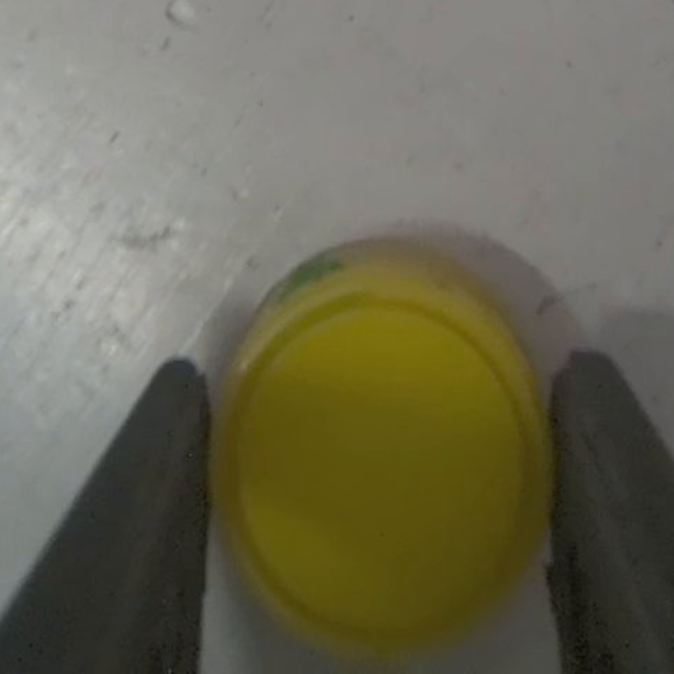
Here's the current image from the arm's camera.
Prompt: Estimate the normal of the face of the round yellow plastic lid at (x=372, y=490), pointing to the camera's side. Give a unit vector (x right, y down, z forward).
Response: x=-0.01, y=0.25, z=-0.97

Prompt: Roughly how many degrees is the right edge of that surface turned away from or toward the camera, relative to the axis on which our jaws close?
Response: 1 degree toward.

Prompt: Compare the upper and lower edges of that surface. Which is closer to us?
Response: Upper.

